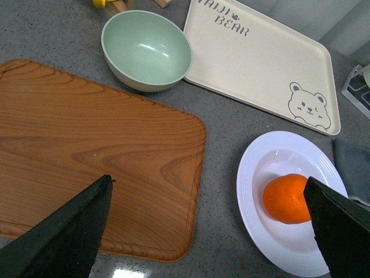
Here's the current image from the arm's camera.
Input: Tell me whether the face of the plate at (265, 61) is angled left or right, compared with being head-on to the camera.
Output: right
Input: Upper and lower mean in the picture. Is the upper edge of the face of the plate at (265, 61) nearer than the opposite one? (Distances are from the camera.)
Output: no
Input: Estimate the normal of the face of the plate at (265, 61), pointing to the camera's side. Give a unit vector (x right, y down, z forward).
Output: (0.36, -0.39, -0.85)
